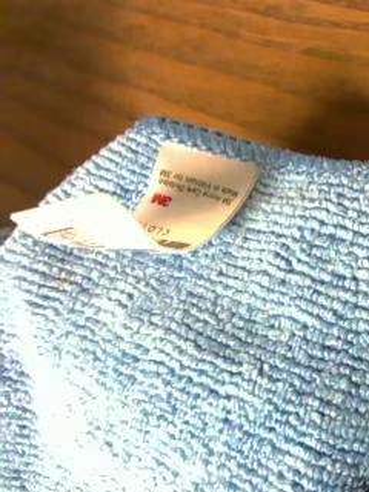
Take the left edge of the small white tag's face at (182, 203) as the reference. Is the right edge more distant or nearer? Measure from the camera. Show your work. Normal (right, down, forward): (-0.48, -0.36, -0.80)
Result: Nearer.
